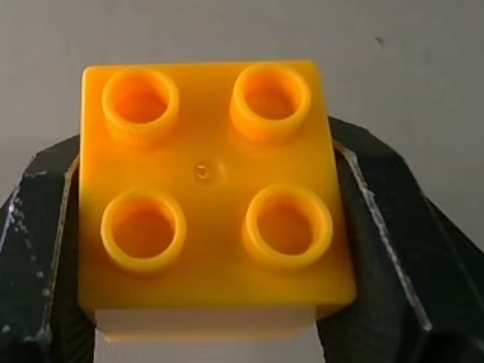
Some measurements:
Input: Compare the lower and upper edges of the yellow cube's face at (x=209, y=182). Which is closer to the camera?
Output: The lower edge.
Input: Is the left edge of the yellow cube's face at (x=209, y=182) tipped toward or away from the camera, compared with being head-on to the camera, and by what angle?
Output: 3° toward the camera.
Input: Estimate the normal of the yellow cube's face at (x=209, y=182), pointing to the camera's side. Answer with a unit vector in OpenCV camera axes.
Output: (0.09, -0.34, -0.94)
